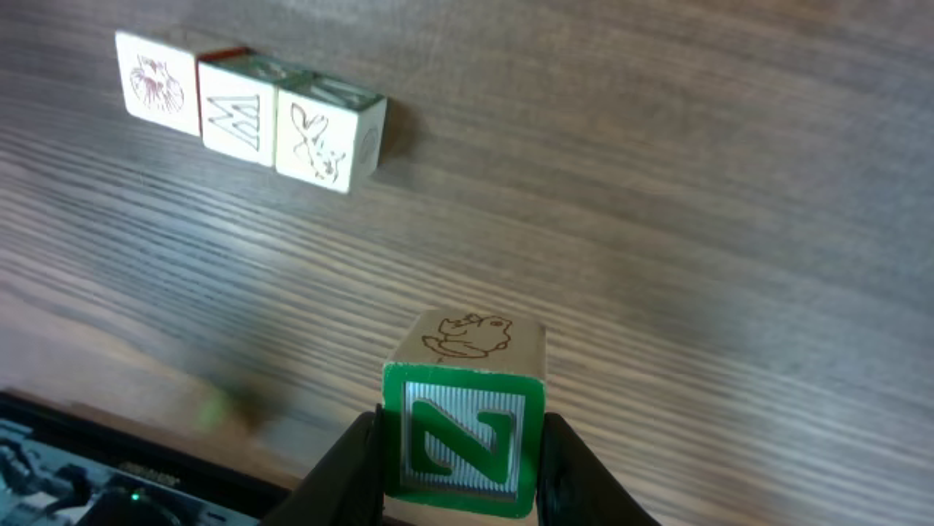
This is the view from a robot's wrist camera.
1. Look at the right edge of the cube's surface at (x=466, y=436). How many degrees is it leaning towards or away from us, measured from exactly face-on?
7 degrees towards us.
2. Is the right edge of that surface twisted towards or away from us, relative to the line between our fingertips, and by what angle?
6 degrees towards us.
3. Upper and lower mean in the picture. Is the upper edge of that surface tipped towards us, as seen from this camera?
Yes.
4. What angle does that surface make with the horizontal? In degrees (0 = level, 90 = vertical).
18 degrees.
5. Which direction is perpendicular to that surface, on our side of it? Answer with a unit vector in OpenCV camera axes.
x=-0.10, y=0.24, z=-0.97
